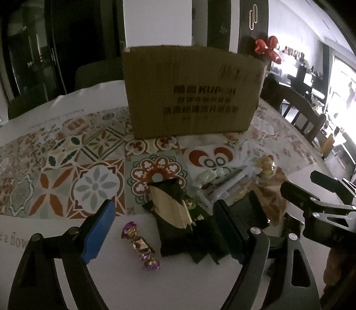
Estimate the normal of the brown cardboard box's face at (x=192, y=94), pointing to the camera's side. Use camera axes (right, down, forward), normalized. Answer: x=0.19, y=0.72, z=-0.67
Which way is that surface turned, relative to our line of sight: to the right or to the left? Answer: Right
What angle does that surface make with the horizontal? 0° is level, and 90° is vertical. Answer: 89 degrees
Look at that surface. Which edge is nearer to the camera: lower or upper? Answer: Upper
